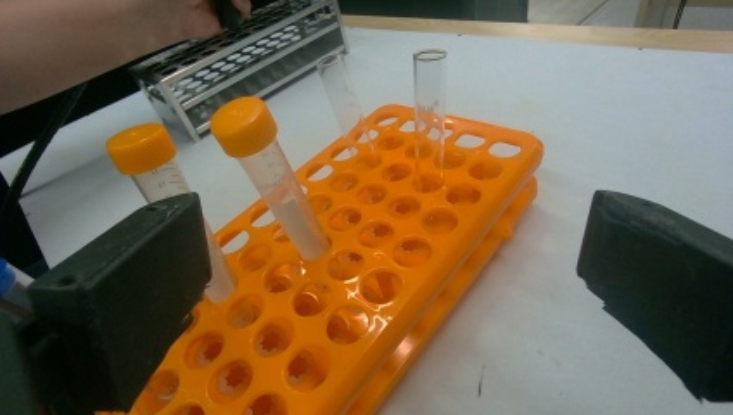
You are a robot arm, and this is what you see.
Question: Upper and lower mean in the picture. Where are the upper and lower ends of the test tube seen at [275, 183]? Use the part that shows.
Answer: [229, 102] and [318, 257]

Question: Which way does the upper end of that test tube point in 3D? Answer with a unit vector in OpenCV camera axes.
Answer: x=-0.19, y=-0.61, z=-0.77

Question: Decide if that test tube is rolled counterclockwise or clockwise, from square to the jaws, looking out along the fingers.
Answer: Counterclockwise.

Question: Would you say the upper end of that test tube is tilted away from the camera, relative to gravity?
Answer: No.

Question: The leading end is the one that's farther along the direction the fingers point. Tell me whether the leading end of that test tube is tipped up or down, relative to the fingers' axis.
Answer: Down.

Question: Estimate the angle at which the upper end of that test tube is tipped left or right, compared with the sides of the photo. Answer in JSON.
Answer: {"direction": "left", "degrees": 30}

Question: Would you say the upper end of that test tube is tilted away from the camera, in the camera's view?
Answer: No.

